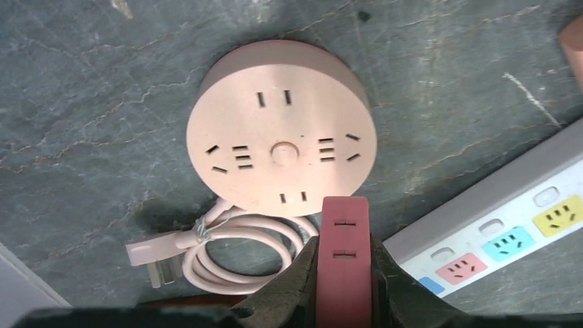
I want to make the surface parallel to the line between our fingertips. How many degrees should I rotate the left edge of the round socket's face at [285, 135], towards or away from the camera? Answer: Turn it 6 degrees away from the camera
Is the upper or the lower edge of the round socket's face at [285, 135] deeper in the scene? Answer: Lower
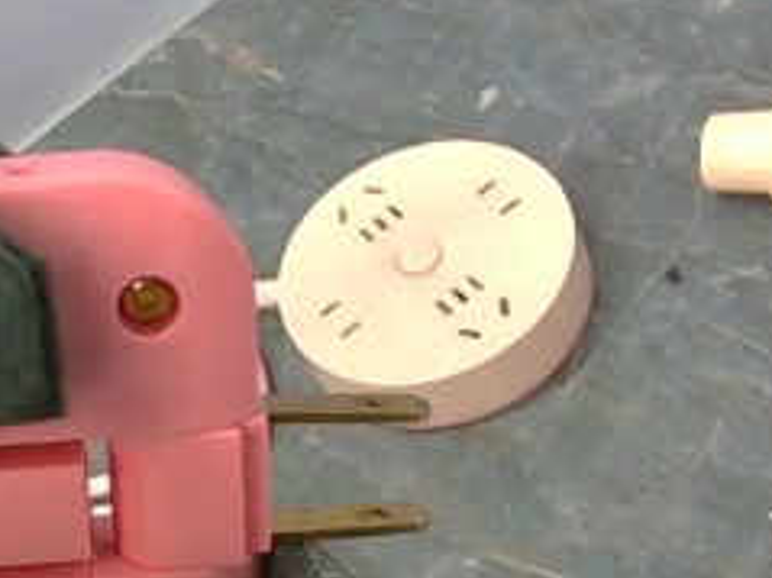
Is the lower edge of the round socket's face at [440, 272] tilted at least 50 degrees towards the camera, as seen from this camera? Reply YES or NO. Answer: NO
